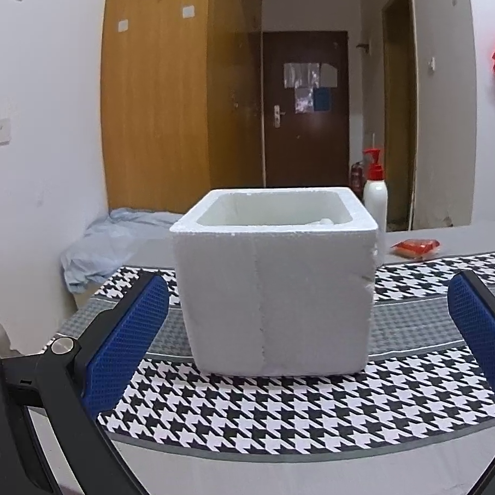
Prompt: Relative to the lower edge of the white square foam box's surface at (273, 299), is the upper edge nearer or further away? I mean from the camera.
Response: Nearer

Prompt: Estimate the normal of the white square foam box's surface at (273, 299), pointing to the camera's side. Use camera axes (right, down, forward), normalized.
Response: (-0.12, 0.37, -0.92)

